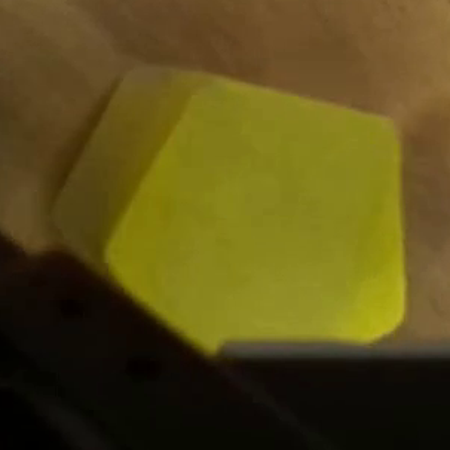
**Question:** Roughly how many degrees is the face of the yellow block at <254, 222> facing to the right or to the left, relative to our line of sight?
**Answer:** To the right by 21 degrees.

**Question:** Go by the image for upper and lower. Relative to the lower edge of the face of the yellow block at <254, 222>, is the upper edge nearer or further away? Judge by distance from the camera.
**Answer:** Nearer.

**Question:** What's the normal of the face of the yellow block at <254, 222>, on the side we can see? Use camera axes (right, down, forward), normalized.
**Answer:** x=0.33, y=0.18, z=-0.93

